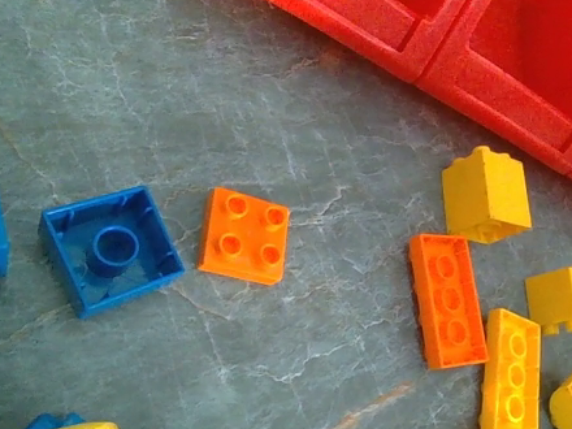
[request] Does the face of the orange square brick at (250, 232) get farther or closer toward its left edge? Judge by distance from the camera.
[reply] Closer
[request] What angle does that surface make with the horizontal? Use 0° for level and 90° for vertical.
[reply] 4°
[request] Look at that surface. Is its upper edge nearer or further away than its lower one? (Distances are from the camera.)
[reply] Further away
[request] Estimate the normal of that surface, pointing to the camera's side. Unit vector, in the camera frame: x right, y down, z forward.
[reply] [0.38, -0.30, -0.87]
